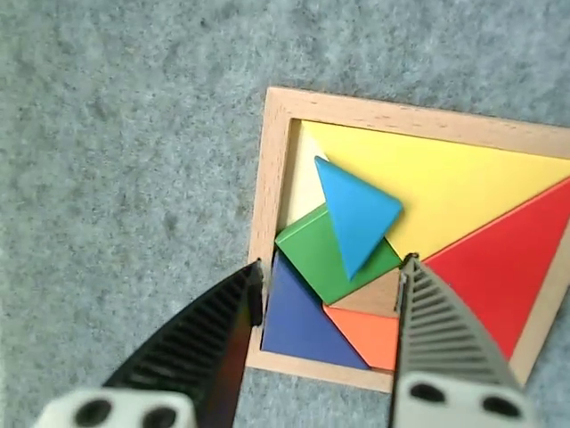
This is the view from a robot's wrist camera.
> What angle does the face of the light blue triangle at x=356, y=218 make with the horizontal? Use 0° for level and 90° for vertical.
5 deg
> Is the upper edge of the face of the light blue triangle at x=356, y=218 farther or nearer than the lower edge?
nearer
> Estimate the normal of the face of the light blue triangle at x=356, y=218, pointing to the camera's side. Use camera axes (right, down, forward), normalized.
(-0.20, 0.37, -0.91)
